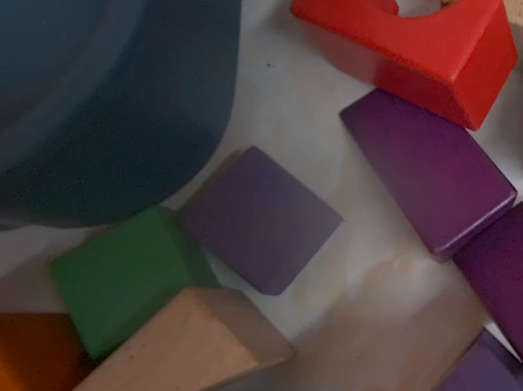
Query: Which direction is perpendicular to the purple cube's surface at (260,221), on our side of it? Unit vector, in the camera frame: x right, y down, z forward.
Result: x=-0.36, y=-0.19, z=-0.91
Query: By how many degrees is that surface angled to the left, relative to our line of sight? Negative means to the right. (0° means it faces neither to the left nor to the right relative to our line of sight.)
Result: 21
